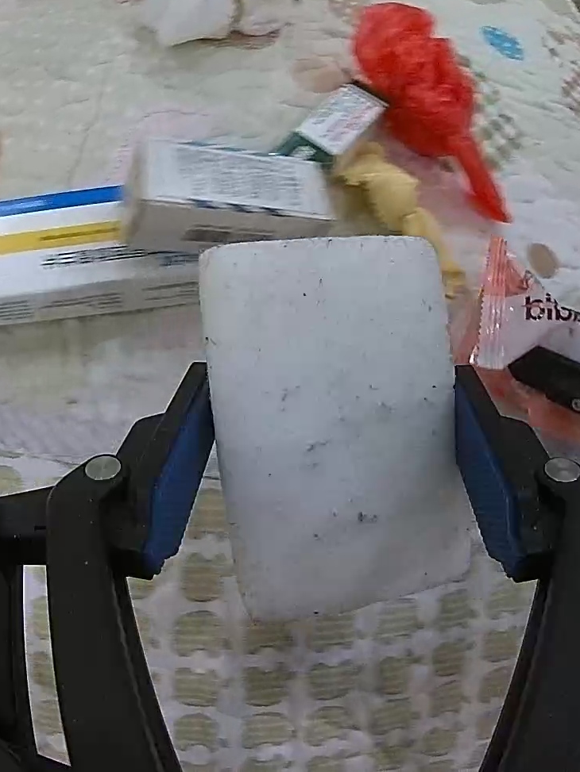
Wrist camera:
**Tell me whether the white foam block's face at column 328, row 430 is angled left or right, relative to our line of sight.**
right

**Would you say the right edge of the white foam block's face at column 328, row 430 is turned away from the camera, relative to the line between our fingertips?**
yes

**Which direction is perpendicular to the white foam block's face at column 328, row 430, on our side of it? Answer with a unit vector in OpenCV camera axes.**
[0.10, 0.06, -0.99]

